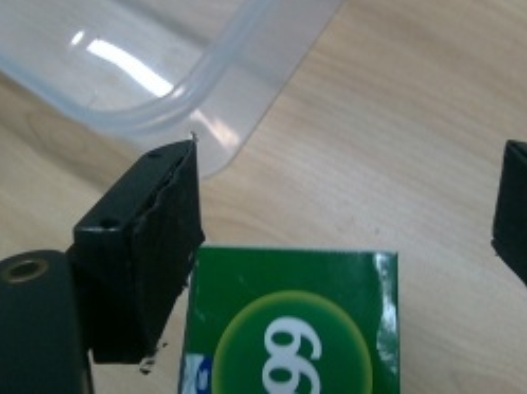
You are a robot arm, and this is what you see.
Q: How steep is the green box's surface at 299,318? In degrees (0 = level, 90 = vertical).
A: 3 degrees
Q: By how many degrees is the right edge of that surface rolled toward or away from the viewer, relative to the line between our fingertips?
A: 2 degrees toward
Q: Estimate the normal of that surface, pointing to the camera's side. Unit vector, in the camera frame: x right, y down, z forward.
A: x=-0.12, y=-0.16, z=-0.98
